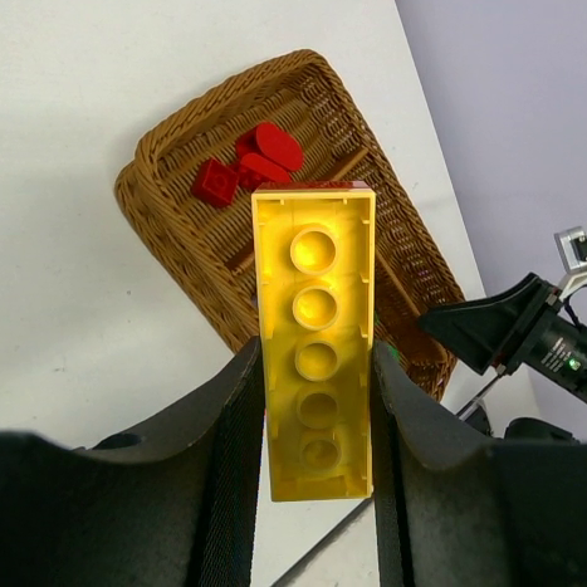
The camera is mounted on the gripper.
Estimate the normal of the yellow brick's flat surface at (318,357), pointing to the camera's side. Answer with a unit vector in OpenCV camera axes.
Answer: x=-0.03, y=0.31, z=-0.95
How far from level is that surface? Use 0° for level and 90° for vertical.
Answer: 52 degrees
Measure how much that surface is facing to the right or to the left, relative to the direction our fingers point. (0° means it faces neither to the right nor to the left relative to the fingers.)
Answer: right by 5 degrees
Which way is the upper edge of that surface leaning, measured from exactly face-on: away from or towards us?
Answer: towards
